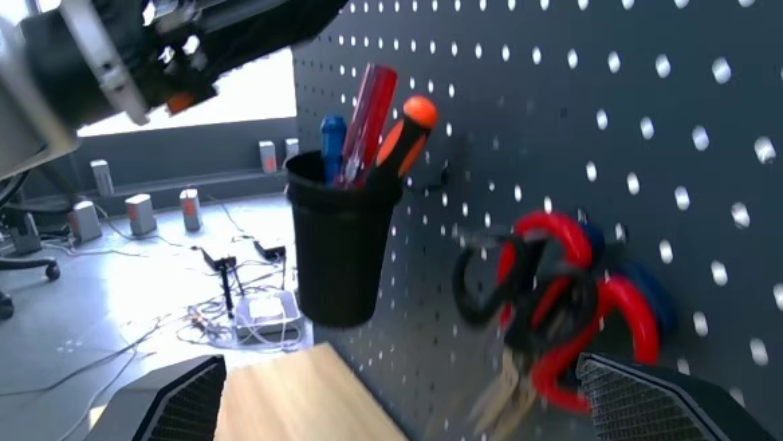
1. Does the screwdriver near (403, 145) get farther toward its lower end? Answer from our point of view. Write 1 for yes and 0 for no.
1
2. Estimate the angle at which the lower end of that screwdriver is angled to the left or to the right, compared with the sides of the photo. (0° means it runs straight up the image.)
to the left by 31 degrees
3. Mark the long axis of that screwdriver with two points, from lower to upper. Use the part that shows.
(377, 188) and (429, 100)
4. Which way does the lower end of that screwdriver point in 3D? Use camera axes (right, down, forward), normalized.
x=-0.49, y=0.76, z=0.44
